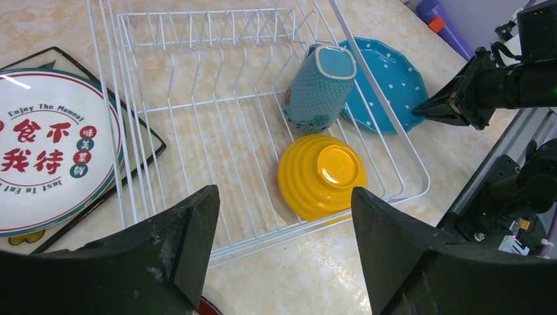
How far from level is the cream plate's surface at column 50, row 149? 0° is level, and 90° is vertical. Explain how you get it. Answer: Normal (right, down, forward): x=0.22, y=-0.39, z=-0.90
Up: x=0.22, y=-0.39, z=-0.89
Result: 0°.
